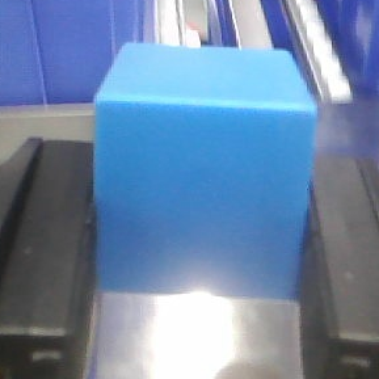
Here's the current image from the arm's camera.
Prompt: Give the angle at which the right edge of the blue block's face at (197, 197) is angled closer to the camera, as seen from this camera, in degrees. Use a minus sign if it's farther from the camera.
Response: 2

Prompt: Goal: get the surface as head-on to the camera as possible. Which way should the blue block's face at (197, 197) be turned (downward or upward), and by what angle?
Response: turn it 41° upward

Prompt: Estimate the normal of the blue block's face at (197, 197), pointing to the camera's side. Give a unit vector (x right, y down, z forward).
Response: x=-0.03, y=0.65, z=-0.76

